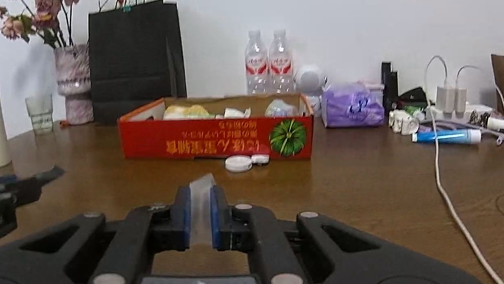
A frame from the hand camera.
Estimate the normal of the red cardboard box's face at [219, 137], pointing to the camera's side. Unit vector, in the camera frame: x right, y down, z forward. x=-0.07, y=0.33, z=-0.94
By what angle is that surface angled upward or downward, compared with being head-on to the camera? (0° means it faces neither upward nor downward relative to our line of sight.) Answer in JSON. {"direction": "down", "degrees": 19}
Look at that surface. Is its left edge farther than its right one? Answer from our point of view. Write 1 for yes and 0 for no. 1
